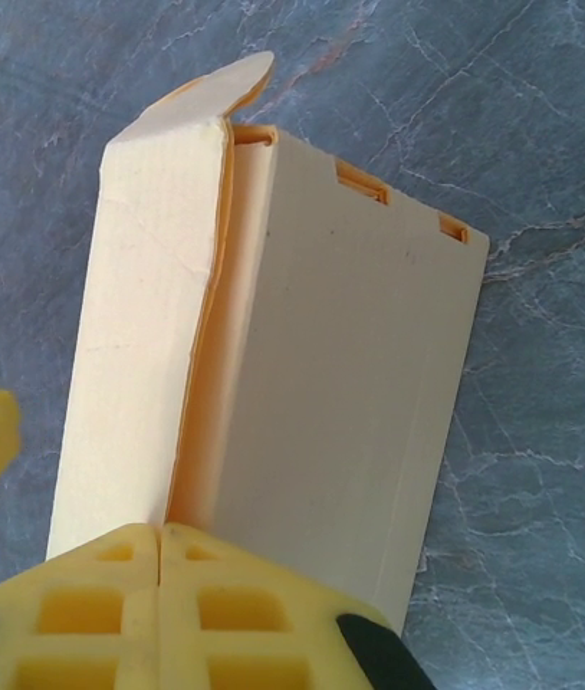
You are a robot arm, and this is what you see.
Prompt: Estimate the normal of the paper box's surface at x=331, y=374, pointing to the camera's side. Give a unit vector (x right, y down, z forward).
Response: (0.78, 0.19, -0.59)

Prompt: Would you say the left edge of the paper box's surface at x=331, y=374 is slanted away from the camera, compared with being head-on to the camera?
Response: No.

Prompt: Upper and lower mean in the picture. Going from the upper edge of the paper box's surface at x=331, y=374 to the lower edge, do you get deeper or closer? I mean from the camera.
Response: Deeper.

